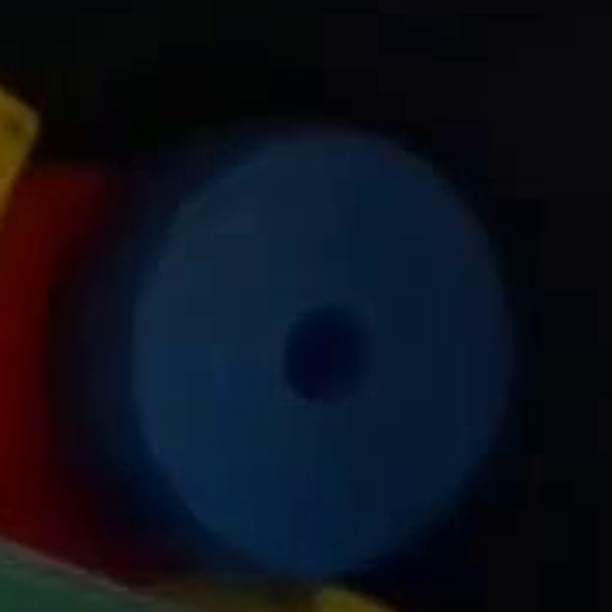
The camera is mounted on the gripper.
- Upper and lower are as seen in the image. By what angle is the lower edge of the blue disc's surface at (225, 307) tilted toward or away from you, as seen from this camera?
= 4 degrees away
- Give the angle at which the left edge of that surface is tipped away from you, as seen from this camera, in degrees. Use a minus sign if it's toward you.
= -45
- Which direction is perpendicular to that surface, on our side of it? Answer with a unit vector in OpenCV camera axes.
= [0.72, 0.04, -0.69]
